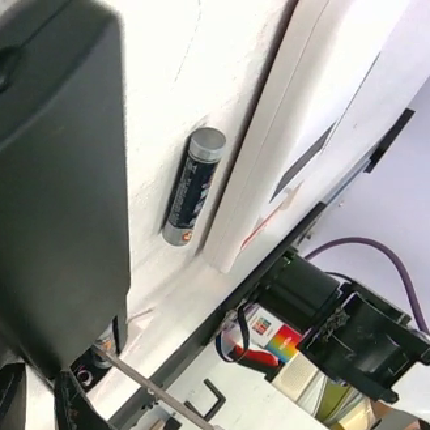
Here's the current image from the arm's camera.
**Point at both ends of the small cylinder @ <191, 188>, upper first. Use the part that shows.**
<210, 127> and <173, 245>

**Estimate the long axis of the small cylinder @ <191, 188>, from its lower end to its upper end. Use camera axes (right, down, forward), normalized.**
(0.25, -0.69, -0.69)

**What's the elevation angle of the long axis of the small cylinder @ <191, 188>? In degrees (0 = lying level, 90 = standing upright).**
2 degrees

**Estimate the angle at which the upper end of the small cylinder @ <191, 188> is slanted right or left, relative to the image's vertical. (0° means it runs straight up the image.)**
right by 17 degrees

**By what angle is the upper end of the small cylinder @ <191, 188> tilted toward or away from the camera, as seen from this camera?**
toward by 42 degrees

